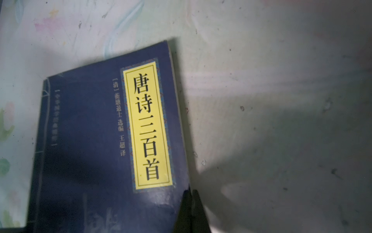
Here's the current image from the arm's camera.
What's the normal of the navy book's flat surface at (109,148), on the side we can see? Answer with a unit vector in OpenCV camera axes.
x=-0.25, y=-0.15, z=-0.96
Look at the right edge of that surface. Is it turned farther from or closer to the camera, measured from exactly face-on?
closer
